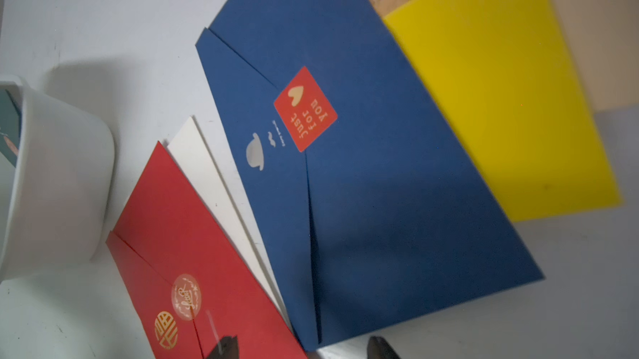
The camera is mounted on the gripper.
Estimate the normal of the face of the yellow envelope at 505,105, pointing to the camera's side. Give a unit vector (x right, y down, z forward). [-0.36, -0.15, -0.92]
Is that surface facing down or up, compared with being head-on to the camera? up
